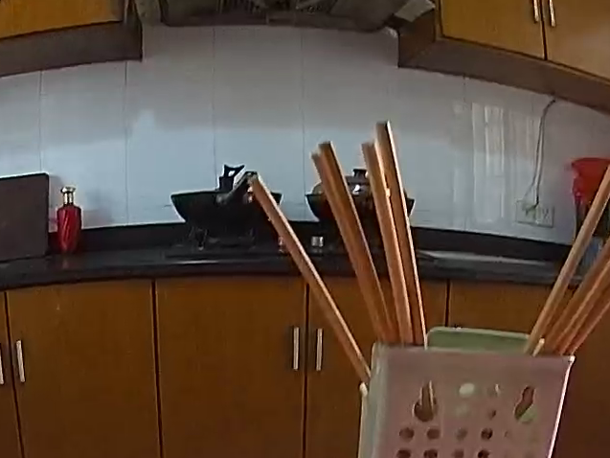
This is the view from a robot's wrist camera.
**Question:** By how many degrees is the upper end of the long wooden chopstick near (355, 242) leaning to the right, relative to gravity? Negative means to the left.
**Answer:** -20

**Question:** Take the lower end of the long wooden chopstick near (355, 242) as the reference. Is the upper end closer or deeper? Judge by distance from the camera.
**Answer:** closer

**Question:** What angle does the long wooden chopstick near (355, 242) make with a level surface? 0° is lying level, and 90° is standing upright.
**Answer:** 62°

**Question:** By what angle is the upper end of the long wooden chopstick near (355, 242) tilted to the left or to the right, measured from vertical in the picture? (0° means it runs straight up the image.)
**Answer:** to the left by 19°

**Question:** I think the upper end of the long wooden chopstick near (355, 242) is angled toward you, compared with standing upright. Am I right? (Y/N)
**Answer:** Y

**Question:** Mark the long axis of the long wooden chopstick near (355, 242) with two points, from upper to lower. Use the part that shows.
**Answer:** (319, 143) and (388, 343)

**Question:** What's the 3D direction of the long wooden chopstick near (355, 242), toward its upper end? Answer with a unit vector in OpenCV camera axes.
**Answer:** x=-0.33, y=-0.90, z=-0.29

